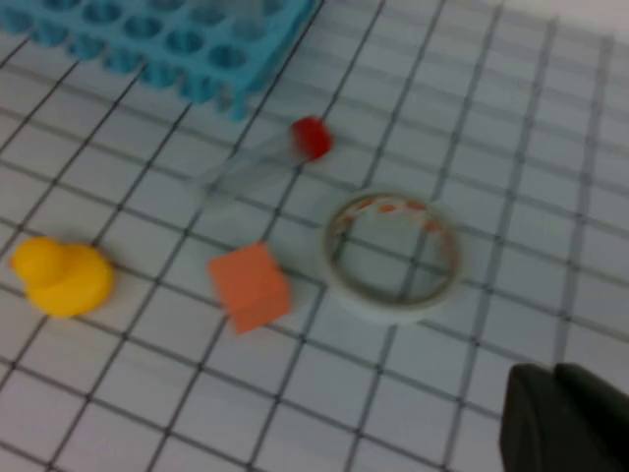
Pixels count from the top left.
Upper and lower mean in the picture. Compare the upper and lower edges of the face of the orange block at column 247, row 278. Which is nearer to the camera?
lower
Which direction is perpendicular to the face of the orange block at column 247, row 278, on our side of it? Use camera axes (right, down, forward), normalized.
[-0.03, -0.52, -0.85]
